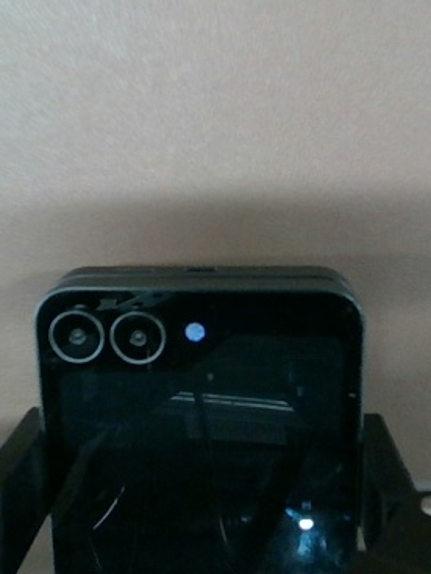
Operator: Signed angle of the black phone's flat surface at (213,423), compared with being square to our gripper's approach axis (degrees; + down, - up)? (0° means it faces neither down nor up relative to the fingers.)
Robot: 0
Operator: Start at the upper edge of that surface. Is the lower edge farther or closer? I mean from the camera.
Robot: farther
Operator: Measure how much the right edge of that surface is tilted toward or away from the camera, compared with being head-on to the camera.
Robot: 3° toward
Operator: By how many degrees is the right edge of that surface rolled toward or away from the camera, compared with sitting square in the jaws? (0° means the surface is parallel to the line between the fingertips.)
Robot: 0°
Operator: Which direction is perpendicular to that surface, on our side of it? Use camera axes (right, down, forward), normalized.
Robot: [-0.05, 0.22, -0.97]
